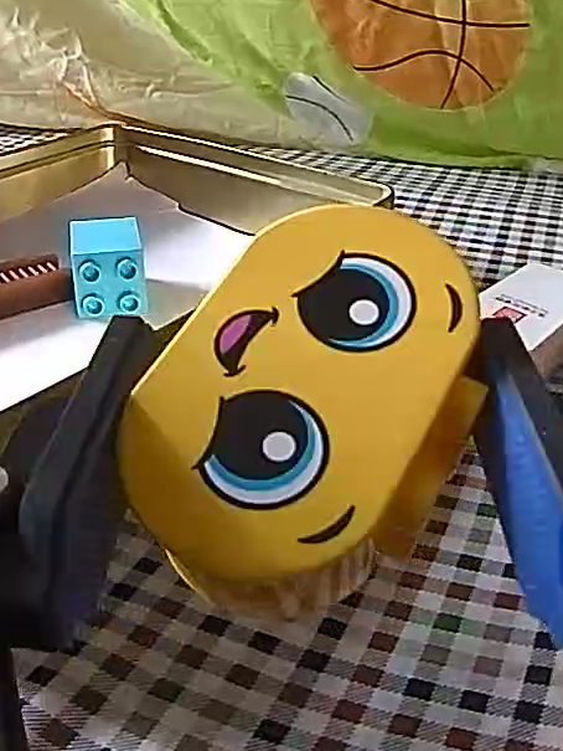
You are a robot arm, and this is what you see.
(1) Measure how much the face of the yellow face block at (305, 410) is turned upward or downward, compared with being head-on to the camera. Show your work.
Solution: Normal (right, down, forward): x=-0.05, y=-0.45, z=-0.89
Result: up by 24°
